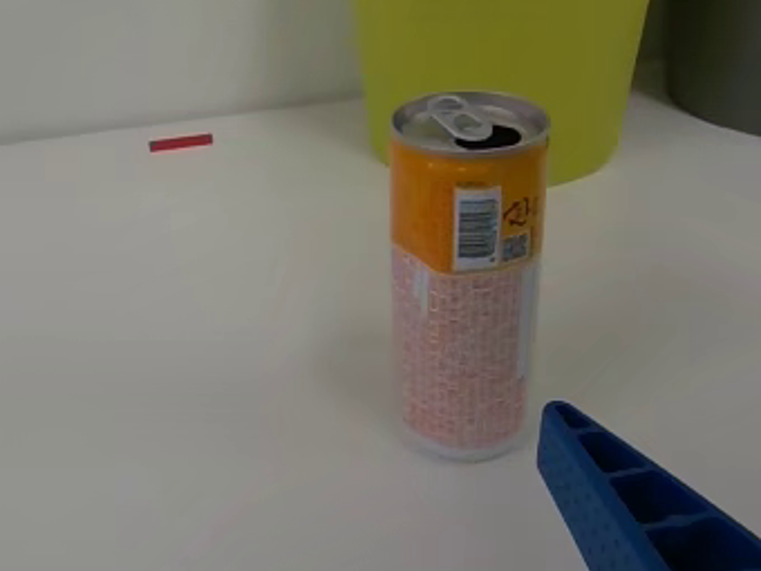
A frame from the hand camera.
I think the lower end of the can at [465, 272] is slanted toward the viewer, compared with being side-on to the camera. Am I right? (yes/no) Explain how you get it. Ends: lower [464, 458]; upper [466, 92]
Axis, upper to lower (right, down, forward): (0.03, 0.85, 0.53)
Result: No
